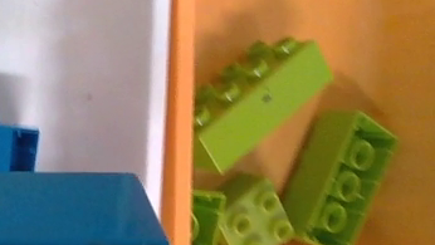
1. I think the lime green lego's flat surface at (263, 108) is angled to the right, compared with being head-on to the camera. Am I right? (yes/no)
Yes
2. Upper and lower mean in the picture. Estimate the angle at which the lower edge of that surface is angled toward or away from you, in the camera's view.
3° away from me
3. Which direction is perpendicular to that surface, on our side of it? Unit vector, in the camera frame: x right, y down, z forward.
x=0.59, y=0.05, z=-0.81
